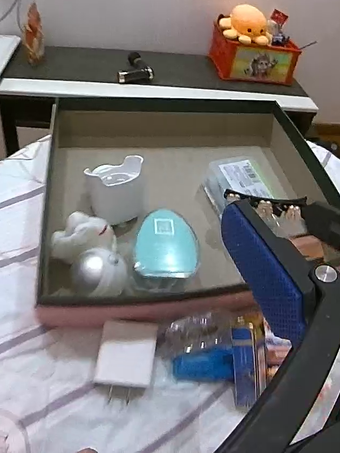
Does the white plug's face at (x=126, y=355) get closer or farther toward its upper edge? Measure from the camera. farther
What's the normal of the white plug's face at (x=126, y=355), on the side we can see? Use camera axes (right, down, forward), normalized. (0.21, -0.55, -0.81)
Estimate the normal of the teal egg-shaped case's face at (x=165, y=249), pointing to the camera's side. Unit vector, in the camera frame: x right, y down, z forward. (0.19, -0.56, -0.81)
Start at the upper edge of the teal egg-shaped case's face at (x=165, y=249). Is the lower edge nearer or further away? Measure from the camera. nearer
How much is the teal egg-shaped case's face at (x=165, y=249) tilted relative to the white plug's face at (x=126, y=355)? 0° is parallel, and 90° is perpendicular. 1 degree
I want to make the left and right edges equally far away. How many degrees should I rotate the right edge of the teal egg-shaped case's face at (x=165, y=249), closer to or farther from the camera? turn it 13 degrees closer to the camera
